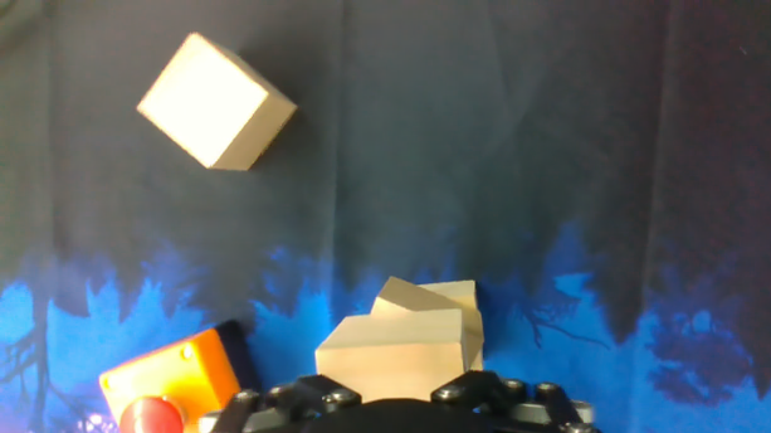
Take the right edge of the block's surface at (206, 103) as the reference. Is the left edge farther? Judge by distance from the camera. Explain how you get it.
Normal (right, down, forward): [-0.15, 0.07, -0.99]
Result: Yes.

